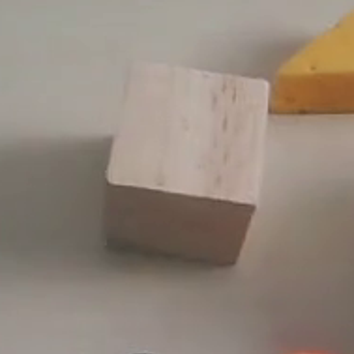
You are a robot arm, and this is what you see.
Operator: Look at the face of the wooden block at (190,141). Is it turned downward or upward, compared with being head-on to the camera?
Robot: Up
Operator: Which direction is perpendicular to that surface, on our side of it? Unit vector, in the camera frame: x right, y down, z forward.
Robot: x=0.08, y=-0.50, z=-0.86
